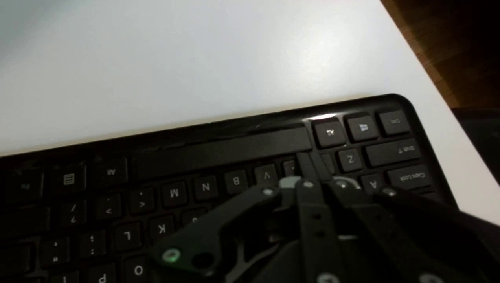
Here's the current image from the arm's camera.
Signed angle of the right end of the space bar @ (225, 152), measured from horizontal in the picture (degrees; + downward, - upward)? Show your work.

Ends: right (309, 136); left (136, 169)
Result: -11

